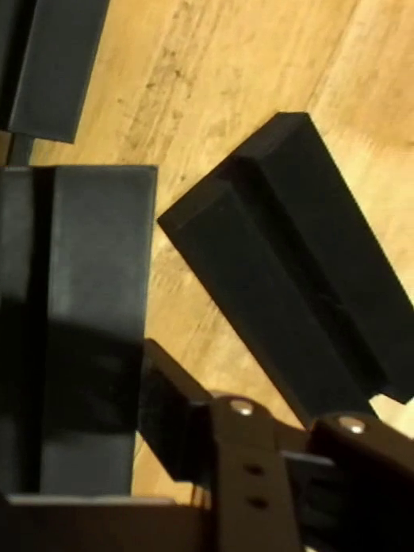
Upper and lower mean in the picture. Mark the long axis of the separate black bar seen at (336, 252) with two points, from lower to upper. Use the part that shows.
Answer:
(402, 402) and (274, 115)
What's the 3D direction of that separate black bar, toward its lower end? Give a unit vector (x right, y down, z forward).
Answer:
x=0.37, y=0.75, z=0.54
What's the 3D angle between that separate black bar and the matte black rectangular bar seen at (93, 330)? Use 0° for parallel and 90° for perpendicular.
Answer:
39 deg
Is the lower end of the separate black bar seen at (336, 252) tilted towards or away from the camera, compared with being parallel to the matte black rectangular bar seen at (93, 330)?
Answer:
away from the camera
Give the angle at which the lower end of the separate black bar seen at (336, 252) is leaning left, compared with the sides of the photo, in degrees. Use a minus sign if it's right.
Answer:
-24
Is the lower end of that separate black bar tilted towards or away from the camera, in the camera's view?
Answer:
away from the camera
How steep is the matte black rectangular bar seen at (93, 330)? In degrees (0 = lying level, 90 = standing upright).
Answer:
6 deg
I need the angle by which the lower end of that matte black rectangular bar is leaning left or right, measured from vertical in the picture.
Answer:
4 deg left
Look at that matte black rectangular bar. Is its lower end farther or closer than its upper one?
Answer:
farther
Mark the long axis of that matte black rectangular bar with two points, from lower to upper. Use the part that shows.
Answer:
(80, 499) and (106, 165)
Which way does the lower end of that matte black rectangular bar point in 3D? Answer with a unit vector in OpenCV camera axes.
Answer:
x=-0.09, y=0.99, z=0.14
